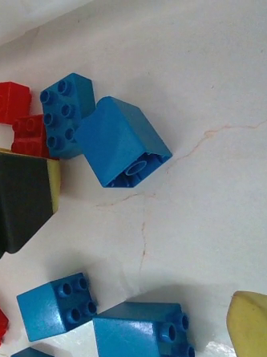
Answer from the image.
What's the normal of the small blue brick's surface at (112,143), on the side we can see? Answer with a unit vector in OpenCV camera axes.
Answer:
(-0.50, -0.03, -0.87)
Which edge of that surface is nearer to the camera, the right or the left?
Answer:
Right
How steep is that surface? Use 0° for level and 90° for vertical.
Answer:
0 degrees
